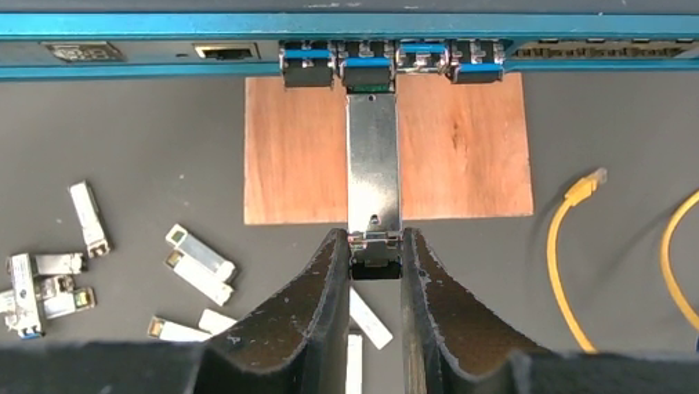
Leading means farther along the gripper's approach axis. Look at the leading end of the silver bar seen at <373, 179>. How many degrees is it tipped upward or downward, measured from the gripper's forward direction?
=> Up by 38 deg
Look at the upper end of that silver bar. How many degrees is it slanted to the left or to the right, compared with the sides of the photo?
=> Left by 1 deg
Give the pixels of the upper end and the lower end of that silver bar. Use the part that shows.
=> <372, 93> and <374, 266>
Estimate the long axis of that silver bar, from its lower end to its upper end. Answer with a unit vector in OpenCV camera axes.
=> (-0.01, -1.00, -0.02)
